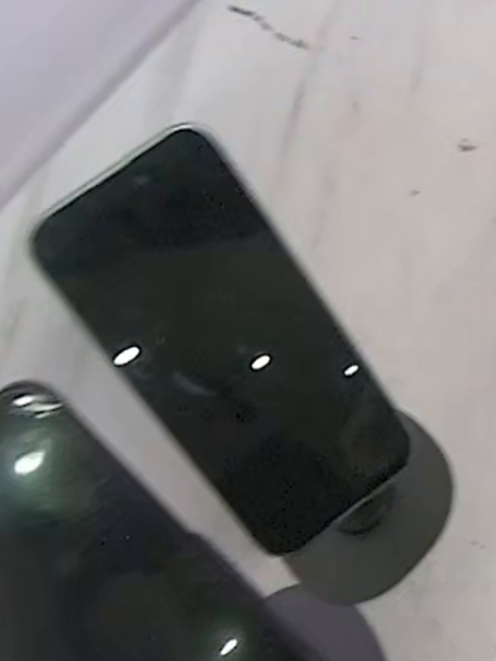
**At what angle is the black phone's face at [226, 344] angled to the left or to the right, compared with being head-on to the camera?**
right by 5 deg

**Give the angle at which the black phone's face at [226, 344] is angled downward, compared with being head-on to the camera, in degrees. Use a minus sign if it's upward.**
15

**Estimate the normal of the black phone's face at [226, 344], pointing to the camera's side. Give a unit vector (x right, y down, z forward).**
[0.10, 0.25, -0.96]

